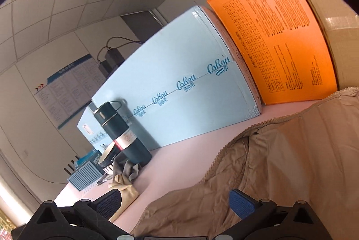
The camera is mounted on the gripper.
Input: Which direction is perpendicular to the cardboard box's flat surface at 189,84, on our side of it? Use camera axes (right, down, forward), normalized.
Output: [-0.36, 0.51, -0.78]
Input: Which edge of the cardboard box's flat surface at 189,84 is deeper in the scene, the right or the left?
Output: Left.
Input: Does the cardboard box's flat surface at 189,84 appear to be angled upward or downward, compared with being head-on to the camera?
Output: Down.
